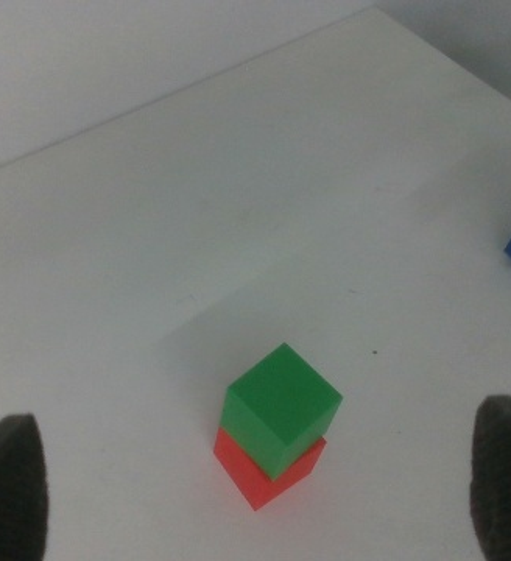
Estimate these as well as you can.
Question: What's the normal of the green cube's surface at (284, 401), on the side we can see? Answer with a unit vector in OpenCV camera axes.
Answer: x=0.12, y=-0.61, z=-0.79

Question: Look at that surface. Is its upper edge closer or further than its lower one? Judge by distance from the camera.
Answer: Further

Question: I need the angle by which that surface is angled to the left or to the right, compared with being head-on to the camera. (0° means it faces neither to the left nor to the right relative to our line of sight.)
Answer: 10 degrees to the right

